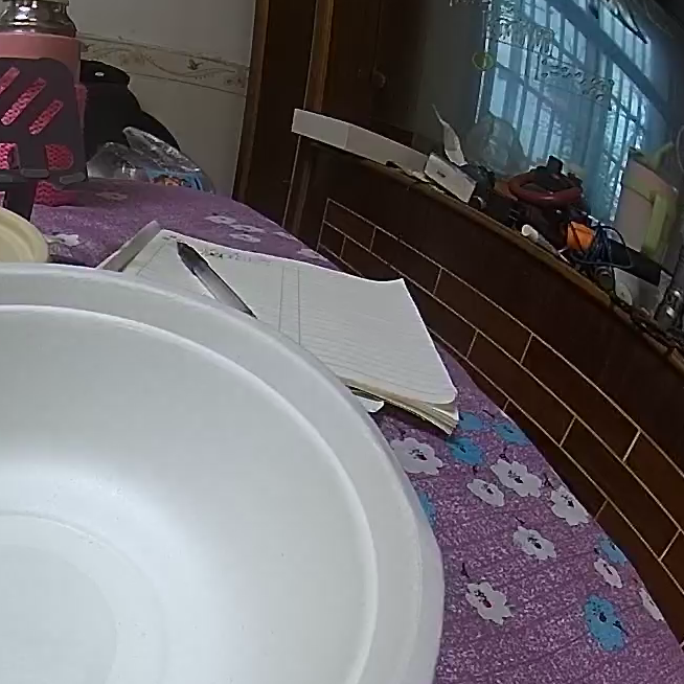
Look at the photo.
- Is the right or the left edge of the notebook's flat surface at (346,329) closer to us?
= the left edge
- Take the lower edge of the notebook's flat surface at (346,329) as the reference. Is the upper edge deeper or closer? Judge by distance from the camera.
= deeper
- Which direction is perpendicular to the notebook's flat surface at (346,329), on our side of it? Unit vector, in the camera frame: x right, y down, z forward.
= (0.21, -0.91, -0.35)
